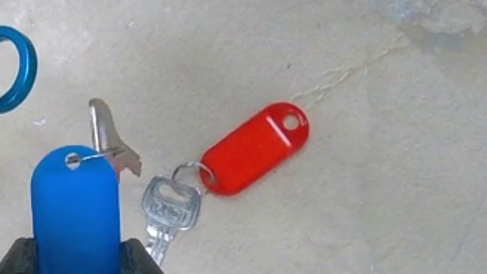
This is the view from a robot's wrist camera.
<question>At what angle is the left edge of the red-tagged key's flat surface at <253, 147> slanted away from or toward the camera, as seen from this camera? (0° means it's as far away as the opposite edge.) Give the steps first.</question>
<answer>Normal (right, down, forward): x=-0.01, y=-0.07, z=-1.00
Result: 1 degree toward the camera.</answer>
